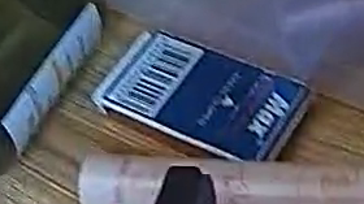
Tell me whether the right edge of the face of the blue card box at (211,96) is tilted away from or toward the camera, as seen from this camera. toward the camera
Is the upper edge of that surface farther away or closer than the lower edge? farther away
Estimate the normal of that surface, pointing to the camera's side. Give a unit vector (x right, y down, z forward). x=-0.18, y=-0.64, z=-0.75
